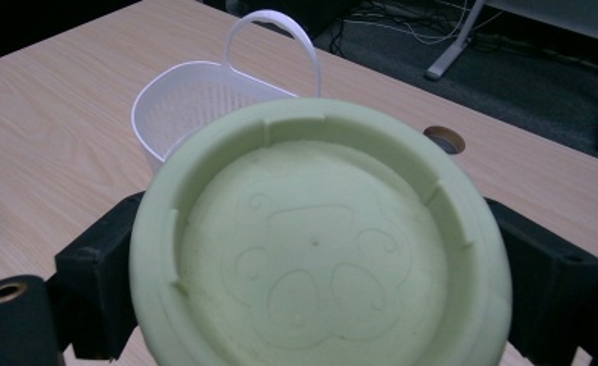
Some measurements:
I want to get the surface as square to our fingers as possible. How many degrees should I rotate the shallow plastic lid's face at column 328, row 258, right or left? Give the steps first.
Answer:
Normal (right, down, forward): [0.09, -0.45, -0.89]
Fingers: [-0.08, -0.31, 0.95]
Result: turn it left by 1°
